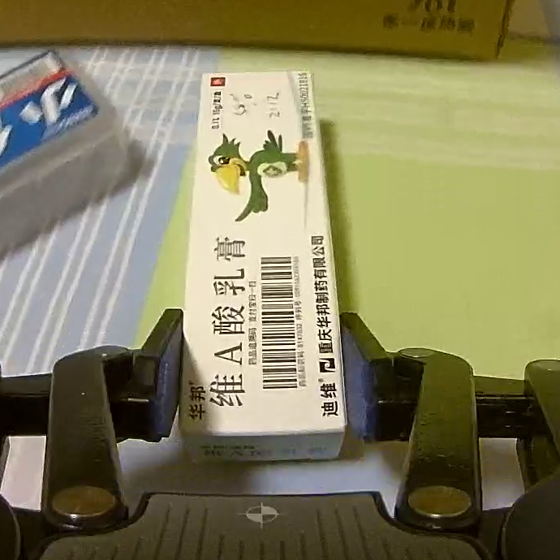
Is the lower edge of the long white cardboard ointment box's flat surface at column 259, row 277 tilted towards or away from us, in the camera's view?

Towards.

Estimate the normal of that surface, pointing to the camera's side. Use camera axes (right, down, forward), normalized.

(0.01, -0.50, -0.87)

